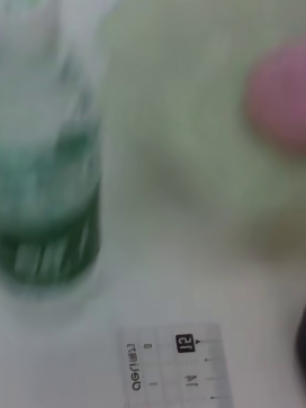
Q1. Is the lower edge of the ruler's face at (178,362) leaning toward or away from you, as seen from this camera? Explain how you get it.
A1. Normal (right, down, forward): x=0.05, y=-0.65, z=-0.76
Result: toward

